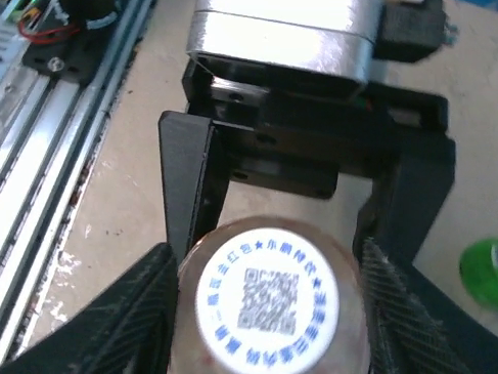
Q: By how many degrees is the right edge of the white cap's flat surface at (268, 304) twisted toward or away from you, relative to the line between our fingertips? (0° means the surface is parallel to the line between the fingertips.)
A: 0°.
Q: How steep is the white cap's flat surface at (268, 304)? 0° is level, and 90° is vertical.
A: 17°.
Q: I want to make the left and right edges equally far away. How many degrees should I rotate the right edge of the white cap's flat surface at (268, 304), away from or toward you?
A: Turn it 1° away from me.
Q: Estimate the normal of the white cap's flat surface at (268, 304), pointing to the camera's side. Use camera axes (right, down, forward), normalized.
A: x=-0.07, y=-0.29, z=-0.95
